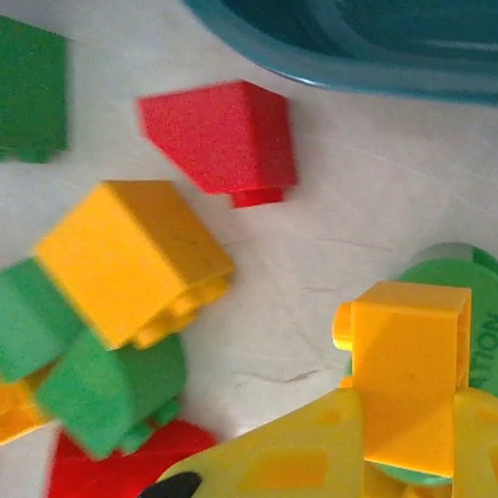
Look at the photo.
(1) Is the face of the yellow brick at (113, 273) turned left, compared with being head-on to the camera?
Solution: yep
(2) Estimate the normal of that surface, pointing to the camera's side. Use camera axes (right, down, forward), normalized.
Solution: (-0.41, 0.13, -0.91)
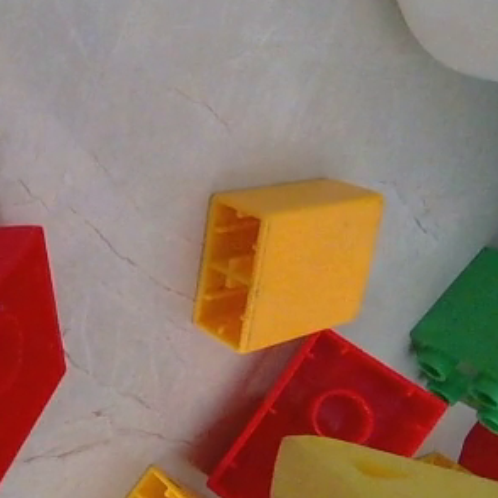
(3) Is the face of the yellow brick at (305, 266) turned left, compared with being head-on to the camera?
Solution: nope
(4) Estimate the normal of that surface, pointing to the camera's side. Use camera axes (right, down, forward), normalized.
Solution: (0.71, 0.33, -0.62)
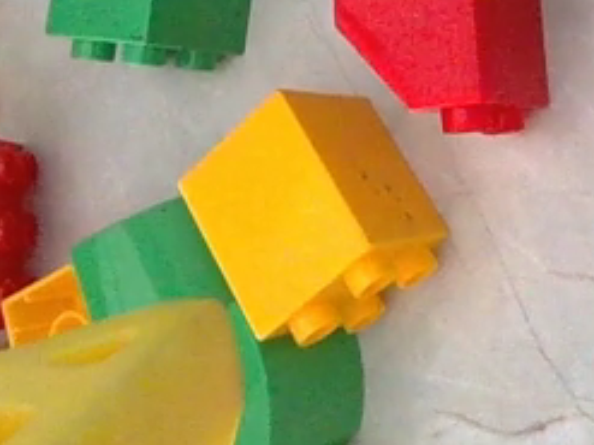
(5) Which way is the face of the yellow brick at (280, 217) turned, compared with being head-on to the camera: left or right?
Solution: left
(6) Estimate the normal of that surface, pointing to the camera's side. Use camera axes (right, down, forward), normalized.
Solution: (-0.60, 0.04, -0.80)
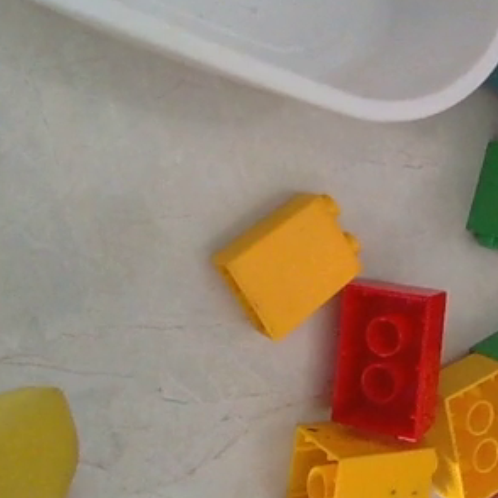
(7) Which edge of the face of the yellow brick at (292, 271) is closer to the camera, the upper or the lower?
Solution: upper
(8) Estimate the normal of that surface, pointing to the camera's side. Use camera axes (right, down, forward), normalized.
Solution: (0.37, 0.14, -0.92)
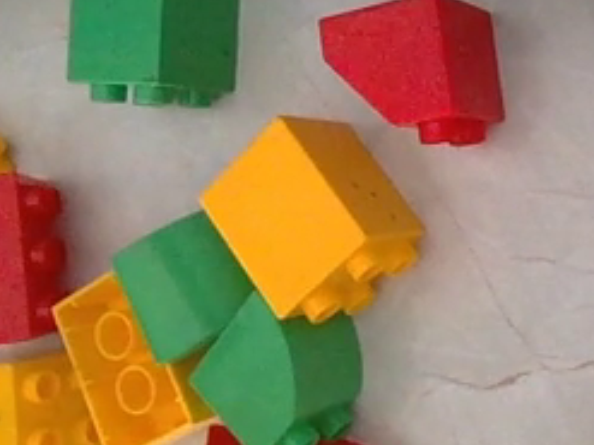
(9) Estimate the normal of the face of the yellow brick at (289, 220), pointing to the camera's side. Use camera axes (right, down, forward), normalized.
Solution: (-0.55, 0.03, -0.83)
